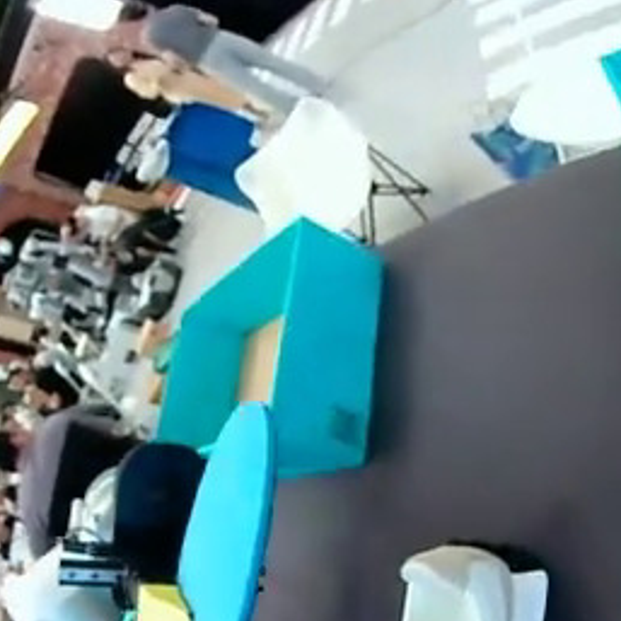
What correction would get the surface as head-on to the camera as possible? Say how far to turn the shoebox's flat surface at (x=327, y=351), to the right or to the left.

turn it 42° to the left

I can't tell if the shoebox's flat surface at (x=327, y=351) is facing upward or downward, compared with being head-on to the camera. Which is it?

upward

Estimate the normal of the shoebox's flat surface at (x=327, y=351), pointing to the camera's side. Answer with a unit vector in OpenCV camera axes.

x=0.62, y=-0.34, z=-0.71

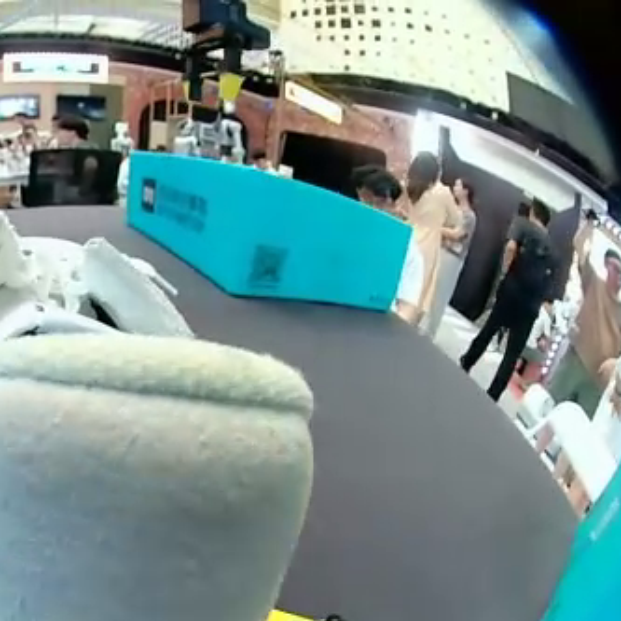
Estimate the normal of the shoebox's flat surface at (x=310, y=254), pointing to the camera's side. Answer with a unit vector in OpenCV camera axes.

x=0.63, y=0.42, z=-0.65

